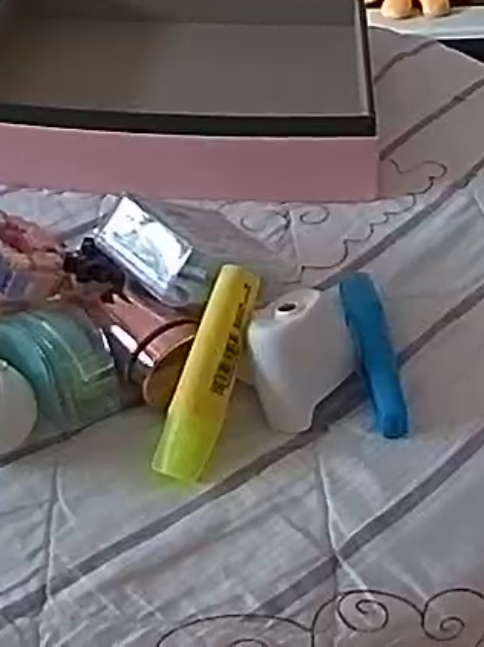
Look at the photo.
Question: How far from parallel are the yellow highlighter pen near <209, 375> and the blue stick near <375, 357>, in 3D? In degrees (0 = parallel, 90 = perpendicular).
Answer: 35 degrees

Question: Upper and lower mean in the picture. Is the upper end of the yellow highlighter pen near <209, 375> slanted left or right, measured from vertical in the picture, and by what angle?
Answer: Right by 16 degrees

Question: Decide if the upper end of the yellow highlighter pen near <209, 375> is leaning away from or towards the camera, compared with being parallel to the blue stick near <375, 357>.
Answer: Towards

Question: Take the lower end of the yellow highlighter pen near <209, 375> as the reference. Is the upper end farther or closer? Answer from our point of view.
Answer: Farther

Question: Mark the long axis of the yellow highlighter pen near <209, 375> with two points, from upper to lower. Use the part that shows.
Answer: <241, 265> and <177, 483>

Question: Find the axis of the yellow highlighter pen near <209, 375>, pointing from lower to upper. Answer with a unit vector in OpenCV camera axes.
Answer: x=0.24, y=-0.94, z=0.23

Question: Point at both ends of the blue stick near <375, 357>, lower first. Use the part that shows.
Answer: <396, 440> and <355, 273>

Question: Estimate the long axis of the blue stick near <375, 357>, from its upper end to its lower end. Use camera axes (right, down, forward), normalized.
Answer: x=0.06, y=0.72, z=-0.70

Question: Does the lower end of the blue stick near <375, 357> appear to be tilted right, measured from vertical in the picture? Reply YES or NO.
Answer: YES

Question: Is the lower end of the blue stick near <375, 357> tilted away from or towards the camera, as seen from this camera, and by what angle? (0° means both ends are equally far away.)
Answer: Towards by 41 degrees

